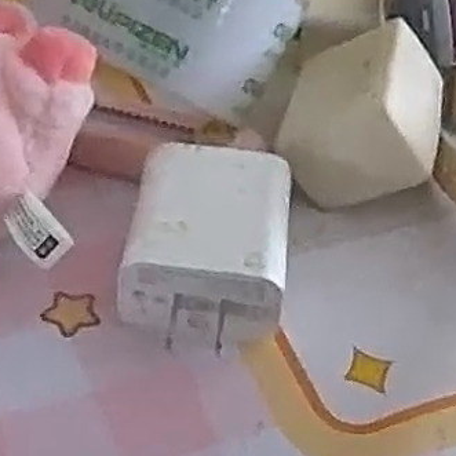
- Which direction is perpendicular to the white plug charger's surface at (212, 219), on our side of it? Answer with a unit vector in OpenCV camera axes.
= [0.08, -0.70, -0.71]
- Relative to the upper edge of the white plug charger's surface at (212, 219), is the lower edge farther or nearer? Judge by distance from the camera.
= Nearer.
